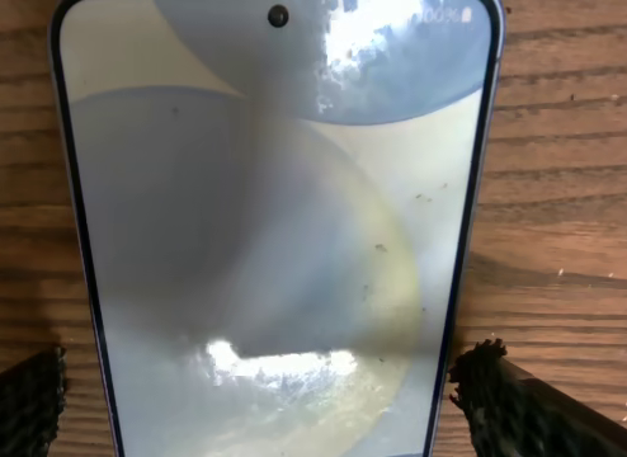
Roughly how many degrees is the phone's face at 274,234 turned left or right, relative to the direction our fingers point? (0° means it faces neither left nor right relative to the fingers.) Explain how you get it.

Normal (right, down, forward): [0.14, 0.34, -0.93]
Fingers: [-0.13, -0.44, 0.89]
Result: 0 deg.

